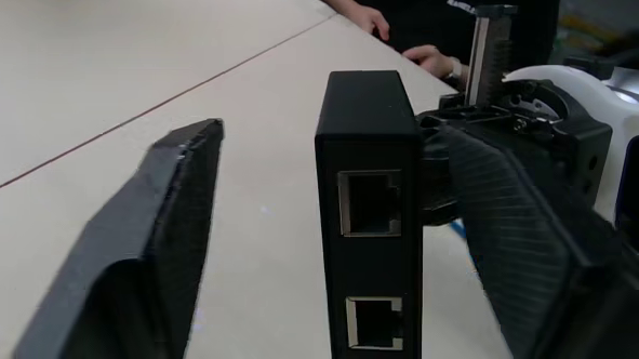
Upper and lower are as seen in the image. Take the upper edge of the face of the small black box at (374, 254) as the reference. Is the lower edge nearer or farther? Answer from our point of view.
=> farther
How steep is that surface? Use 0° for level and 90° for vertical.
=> 76°
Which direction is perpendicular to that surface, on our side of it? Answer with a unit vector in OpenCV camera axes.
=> [-0.02, 0.39, -0.92]
